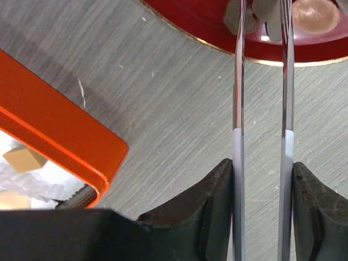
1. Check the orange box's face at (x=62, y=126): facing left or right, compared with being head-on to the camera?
Right
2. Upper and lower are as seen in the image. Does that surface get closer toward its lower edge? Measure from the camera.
Yep
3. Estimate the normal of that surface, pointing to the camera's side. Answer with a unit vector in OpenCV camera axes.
(0.68, -0.59, -0.44)
